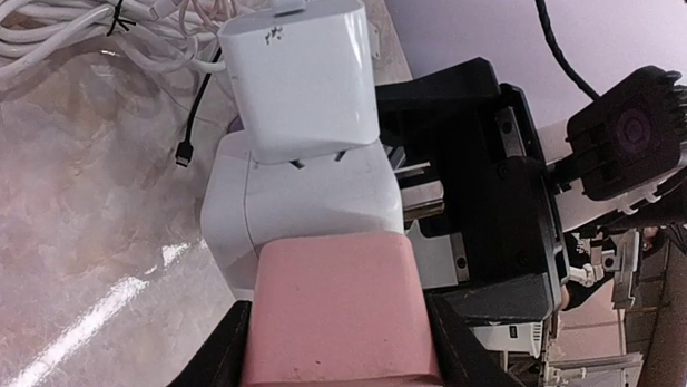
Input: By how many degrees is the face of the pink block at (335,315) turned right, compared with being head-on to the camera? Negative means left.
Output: -7
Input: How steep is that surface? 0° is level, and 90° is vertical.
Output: 72°
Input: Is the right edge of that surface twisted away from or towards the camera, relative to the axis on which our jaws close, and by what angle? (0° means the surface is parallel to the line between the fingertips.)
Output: 5° towards the camera
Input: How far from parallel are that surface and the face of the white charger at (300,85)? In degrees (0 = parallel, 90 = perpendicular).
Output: 88°
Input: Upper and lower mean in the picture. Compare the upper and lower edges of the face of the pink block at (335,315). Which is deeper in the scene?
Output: the upper edge
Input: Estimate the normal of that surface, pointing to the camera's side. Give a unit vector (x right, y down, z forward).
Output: x=-0.09, y=-0.78, z=-0.62
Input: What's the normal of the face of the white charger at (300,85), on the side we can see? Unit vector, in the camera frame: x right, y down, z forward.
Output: x=0.08, y=0.58, z=-0.81
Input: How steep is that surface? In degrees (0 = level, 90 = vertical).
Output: 64°
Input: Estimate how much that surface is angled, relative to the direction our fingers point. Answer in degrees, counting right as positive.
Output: 3
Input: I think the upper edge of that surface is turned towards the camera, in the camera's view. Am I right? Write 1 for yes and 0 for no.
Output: 1
